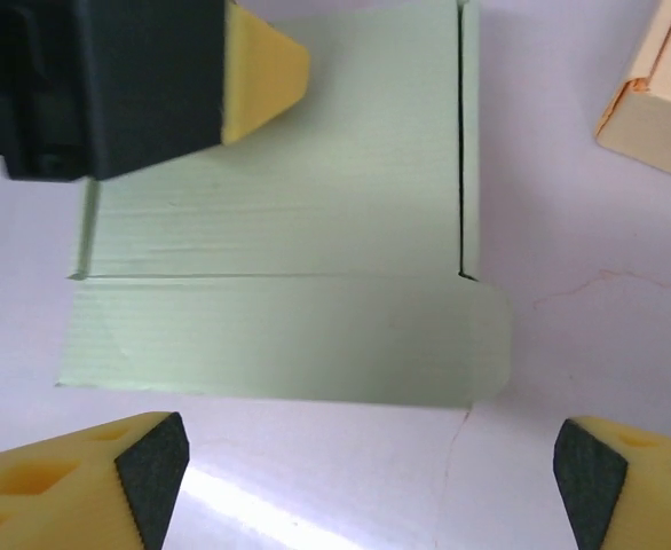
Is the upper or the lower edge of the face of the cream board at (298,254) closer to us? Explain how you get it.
Normal (right, down, forward): [-0.27, -0.21, -0.94]
Result: Lower.
